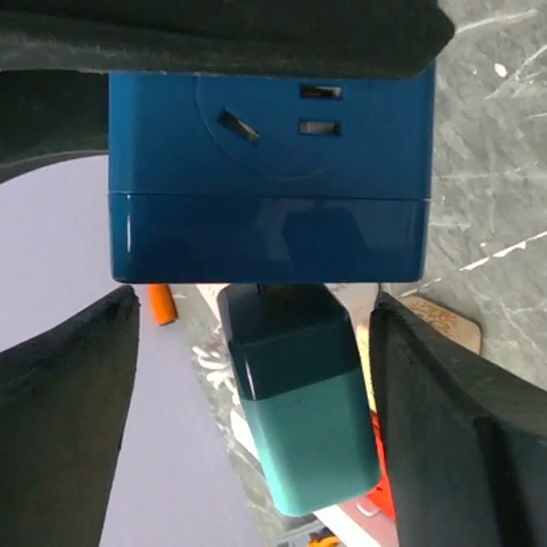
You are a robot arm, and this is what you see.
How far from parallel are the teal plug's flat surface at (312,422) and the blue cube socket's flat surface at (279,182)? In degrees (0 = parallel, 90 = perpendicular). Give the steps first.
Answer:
Normal (right, down, forward): [0.10, 0.29, -0.95]
Other normal: [0.16, 0.22, -0.96]
Result: 6 degrees
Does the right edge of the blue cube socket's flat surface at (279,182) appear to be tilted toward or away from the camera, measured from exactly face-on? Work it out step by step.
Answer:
Normal (right, down, forward): [0.16, 0.22, -0.96]
Result: away from the camera
